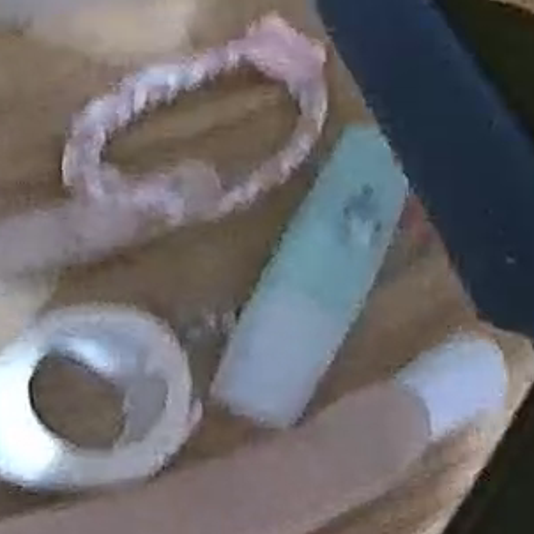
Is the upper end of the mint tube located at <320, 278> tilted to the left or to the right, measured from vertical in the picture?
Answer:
Right.
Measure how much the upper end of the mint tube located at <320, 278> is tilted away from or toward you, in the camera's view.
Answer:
23° away.
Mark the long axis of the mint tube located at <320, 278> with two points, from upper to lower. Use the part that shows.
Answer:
<390, 129> and <241, 420>
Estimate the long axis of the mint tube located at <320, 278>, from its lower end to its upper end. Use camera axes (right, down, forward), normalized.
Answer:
[0.40, -0.84, 0.37]
